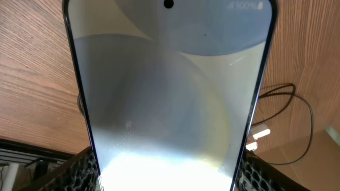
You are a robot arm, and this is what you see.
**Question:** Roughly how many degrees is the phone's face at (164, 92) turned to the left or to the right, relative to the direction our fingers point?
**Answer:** to the left by 1°

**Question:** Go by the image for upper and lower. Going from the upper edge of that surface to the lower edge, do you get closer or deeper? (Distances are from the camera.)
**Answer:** deeper

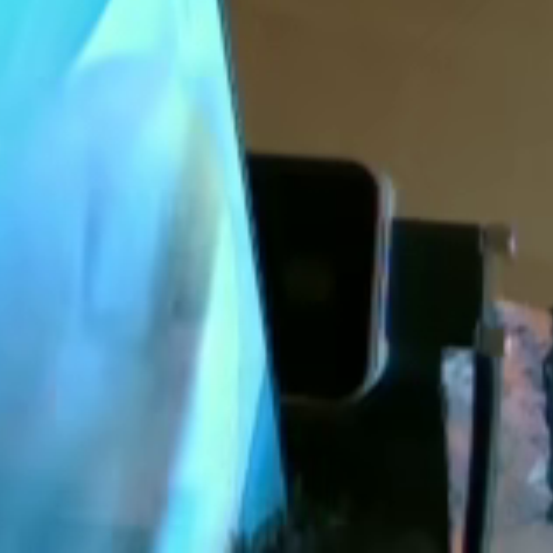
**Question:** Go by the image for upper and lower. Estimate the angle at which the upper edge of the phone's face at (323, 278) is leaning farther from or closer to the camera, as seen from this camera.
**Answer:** farther from the camera by 3°

